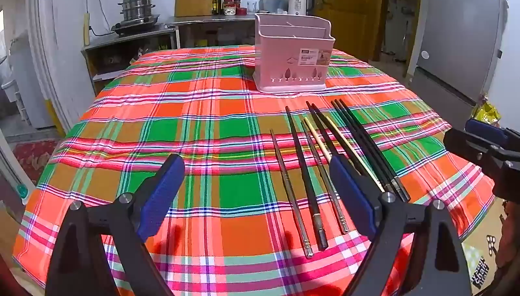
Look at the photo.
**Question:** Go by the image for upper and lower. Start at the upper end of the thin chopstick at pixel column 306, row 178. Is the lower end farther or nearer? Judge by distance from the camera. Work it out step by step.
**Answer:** Ends: lower column 323, row 250; upper column 286, row 106
Axis, upper to lower (right, down, forward): x=0.05, y=0.69, z=-0.72
Result: nearer

